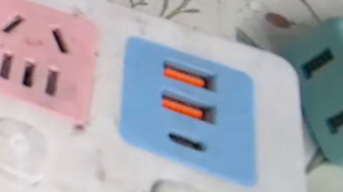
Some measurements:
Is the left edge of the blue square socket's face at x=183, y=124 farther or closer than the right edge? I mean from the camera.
Closer.
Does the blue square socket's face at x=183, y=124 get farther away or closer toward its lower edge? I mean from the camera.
Closer.
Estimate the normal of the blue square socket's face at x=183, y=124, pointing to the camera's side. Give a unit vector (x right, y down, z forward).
x=0.50, y=-0.46, z=-0.73
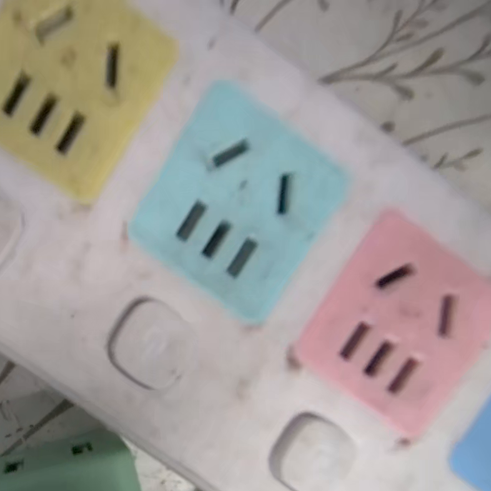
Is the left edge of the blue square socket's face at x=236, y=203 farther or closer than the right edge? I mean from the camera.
Closer.
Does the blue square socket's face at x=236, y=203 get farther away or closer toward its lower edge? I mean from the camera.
Closer.
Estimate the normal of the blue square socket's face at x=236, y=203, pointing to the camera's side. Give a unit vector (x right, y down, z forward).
x=0.43, y=-0.14, z=-0.89
